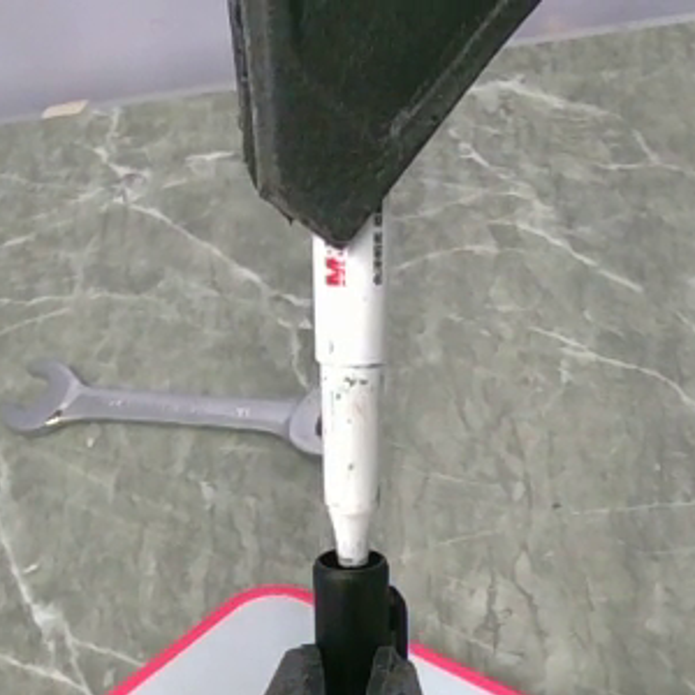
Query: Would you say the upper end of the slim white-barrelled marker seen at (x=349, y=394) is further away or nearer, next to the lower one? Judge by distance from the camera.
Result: nearer
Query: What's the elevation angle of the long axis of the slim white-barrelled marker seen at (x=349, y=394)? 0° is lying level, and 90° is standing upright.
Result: 46°
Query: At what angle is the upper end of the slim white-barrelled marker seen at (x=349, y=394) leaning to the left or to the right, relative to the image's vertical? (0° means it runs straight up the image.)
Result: to the left by 1°
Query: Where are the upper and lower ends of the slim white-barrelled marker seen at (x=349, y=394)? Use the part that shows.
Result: (x=347, y=213) and (x=352, y=566)
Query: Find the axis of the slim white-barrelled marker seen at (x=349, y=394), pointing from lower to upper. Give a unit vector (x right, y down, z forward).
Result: x=-0.01, y=-0.98, z=-0.19
